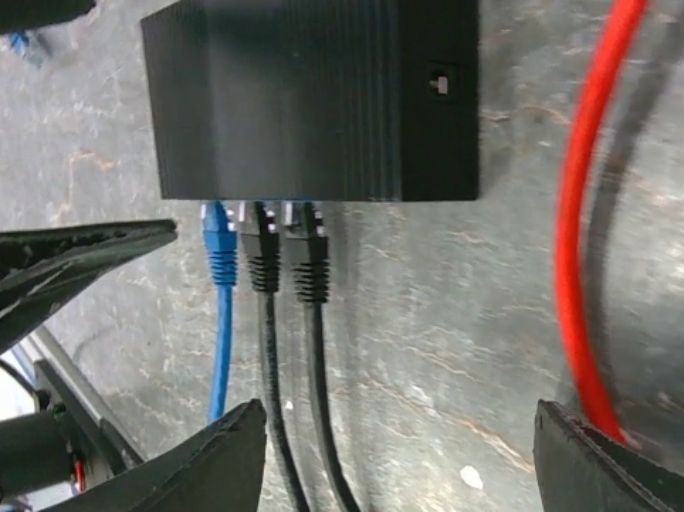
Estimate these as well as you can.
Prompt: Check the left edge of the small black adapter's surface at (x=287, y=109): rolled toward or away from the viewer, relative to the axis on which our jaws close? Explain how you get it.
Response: Normal (right, down, forward): [-0.79, 0.10, -0.60]
Line between the fingertips: [0.99, -0.01, -0.10]
Result: Away.

